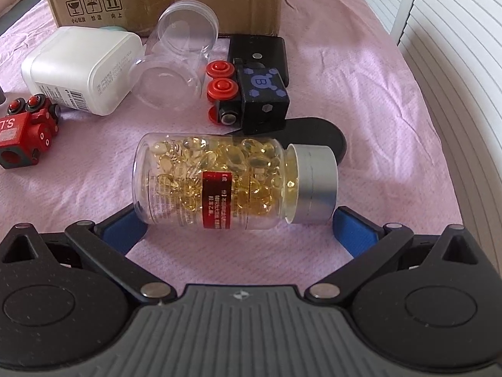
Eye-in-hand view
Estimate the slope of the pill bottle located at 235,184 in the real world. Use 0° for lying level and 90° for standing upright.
6 degrees
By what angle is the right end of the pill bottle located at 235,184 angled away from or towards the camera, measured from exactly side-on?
Away from the camera by 6 degrees
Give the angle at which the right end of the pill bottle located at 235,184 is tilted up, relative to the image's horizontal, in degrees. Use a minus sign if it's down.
-3
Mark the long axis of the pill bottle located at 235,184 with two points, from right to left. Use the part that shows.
337,188 and 132,176
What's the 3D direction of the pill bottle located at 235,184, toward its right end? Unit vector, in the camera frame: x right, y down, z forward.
(0.99, 0.05, 0.14)
